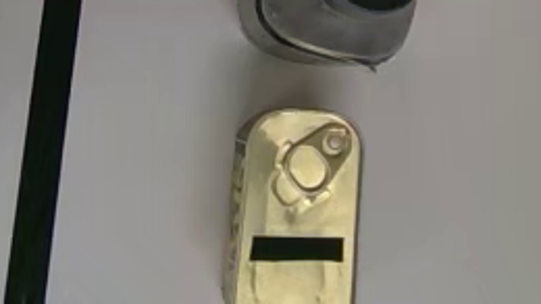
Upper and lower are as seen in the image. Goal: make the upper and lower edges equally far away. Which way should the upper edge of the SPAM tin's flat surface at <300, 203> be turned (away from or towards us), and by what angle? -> turn it 9 deg away from us
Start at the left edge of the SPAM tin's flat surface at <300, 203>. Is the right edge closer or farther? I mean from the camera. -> farther
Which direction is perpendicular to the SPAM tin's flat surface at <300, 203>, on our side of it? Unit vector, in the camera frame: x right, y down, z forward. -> [0.16, 0.11, -0.98]
